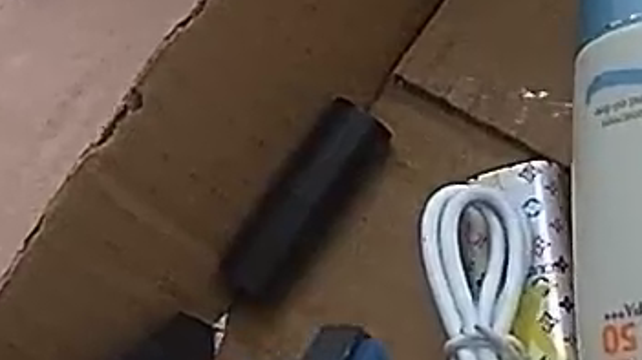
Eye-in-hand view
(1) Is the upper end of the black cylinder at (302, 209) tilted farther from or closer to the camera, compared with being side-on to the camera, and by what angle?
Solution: Farther from the camera by 1 degree
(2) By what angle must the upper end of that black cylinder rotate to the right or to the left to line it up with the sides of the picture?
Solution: Turn it to the left by 35 degrees
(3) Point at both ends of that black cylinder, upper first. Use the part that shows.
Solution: (372, 109) and (233, 309)
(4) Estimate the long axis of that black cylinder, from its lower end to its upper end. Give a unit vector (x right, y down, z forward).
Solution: [0.58, -0.81, 0.06]
